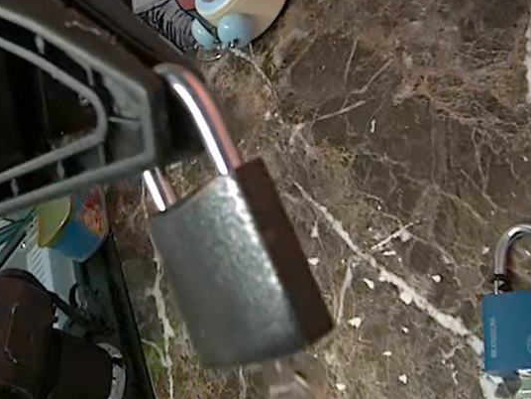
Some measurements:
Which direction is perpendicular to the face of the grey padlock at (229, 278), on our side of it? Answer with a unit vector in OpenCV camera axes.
(-0.55, 0.26, -0.79)
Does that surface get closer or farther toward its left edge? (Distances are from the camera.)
Farther
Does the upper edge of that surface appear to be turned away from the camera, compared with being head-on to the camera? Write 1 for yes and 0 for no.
0
